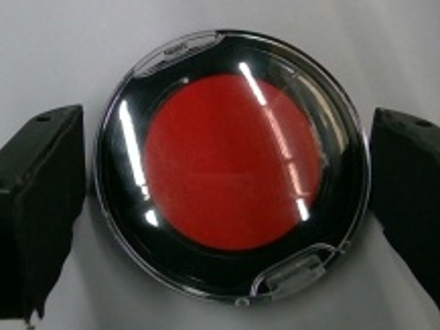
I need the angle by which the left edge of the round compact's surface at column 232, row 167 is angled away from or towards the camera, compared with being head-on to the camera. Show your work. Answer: Normal (right, down, forward): [0.07, -0.13, -0.99]
Result: 5° towards the camera.
